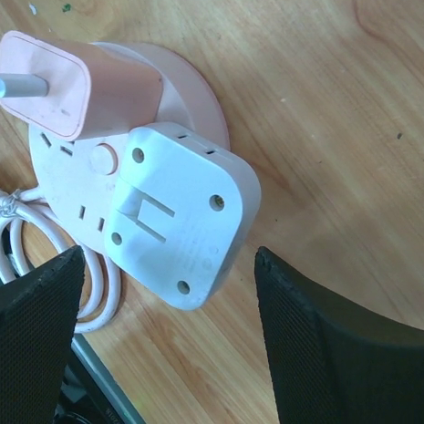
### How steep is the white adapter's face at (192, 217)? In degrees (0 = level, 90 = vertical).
2°

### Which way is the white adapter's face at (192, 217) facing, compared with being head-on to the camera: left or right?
left

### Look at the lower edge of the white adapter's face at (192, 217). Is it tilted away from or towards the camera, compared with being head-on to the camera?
away

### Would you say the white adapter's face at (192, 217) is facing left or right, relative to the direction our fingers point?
left

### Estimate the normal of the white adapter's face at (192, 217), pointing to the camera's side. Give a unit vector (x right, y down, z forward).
x=-0.47, y=0.32, z=-0.82

